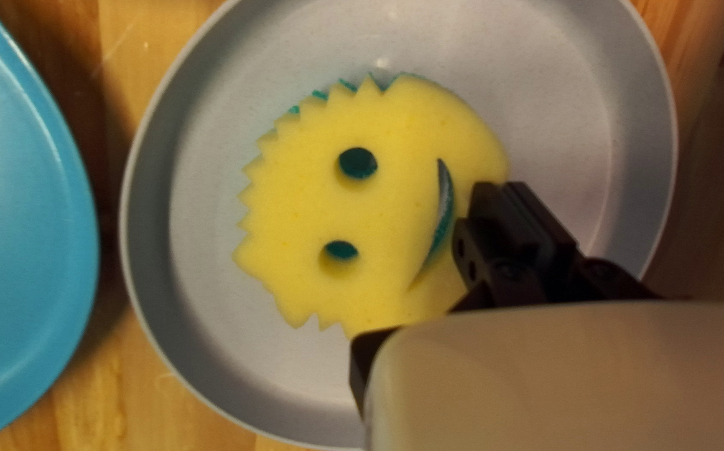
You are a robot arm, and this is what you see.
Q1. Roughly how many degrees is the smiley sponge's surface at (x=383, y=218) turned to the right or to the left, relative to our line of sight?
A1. 7 degrees right

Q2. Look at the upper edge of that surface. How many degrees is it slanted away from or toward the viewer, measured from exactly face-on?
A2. 15 degrees toward

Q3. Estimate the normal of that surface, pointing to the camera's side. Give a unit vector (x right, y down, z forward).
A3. (0.07, 0.28, -0.96)

